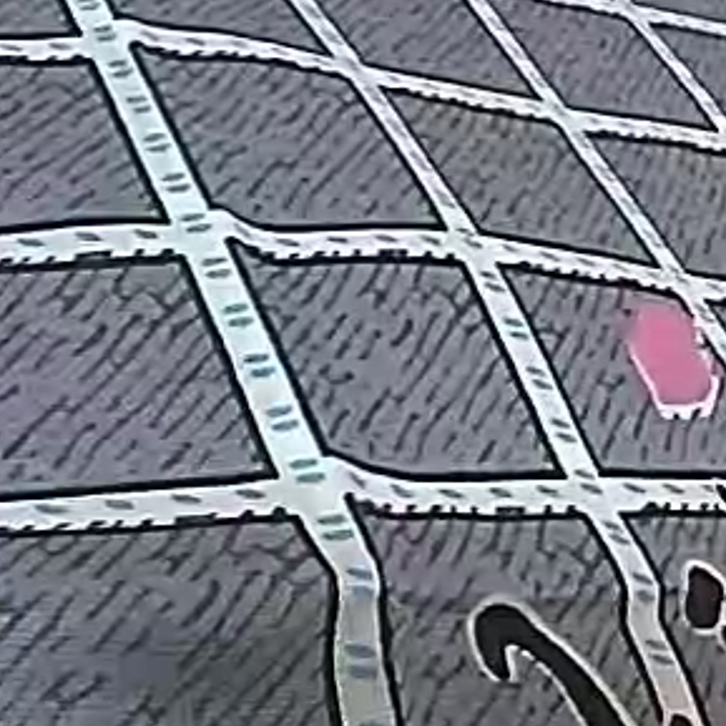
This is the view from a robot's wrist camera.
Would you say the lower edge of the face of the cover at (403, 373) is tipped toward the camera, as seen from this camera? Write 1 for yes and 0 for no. 1
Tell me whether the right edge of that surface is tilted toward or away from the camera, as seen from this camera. away
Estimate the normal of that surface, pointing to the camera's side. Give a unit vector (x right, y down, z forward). (0.39, -0.70, -0.60)
